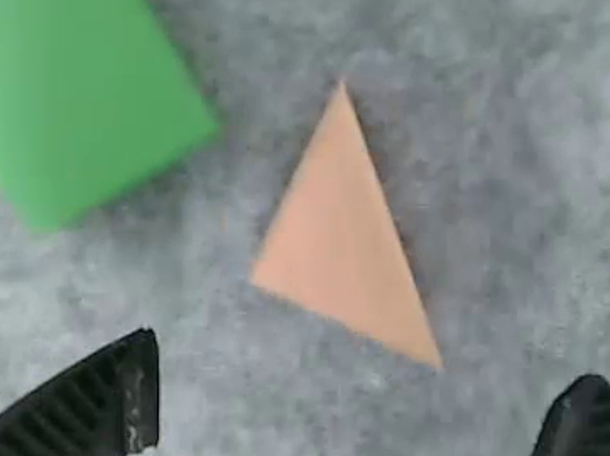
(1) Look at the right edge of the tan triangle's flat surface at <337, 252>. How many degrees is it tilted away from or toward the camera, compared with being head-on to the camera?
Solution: 3° away from the camera
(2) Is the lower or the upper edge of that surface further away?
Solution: The lower edge
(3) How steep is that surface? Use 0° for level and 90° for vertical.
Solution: 2°
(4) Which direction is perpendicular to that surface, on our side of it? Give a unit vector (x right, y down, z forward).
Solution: (0.02, 0.33, -0.94)
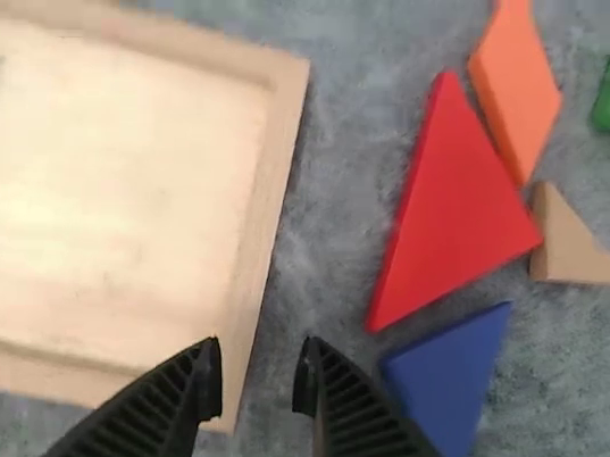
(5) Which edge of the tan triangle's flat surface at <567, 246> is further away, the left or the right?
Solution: The right edge
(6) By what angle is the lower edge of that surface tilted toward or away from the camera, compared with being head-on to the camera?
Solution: 12° toward the camera
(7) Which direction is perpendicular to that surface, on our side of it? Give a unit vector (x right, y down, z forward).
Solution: (0.24, -0.21, -0.95)
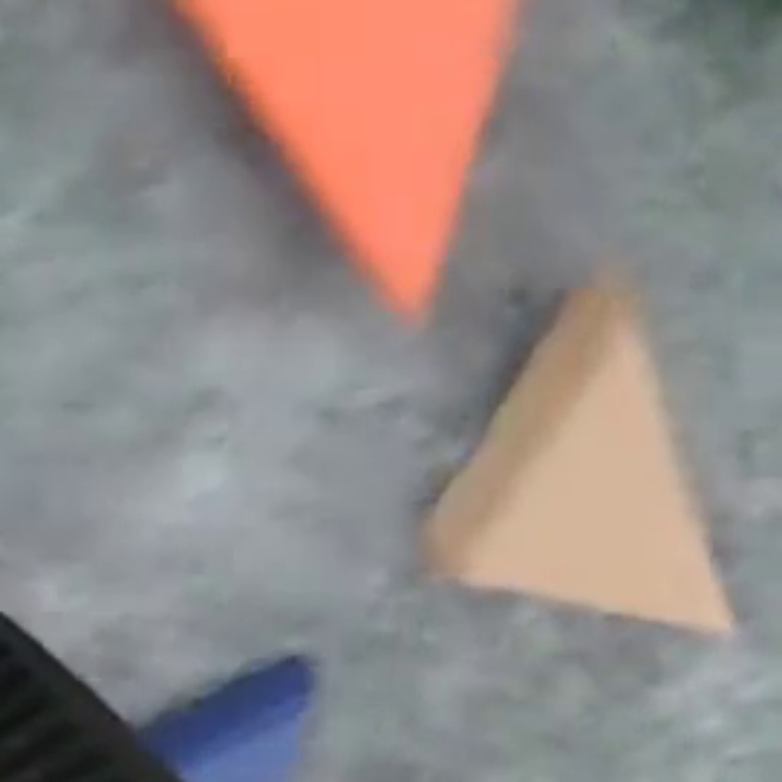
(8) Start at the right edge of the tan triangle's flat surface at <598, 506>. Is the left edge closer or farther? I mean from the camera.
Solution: Closer
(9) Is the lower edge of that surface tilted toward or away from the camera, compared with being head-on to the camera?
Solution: Away from the camera
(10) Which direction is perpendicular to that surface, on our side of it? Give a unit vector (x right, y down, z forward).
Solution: (0.34, 0.43, -0.84)
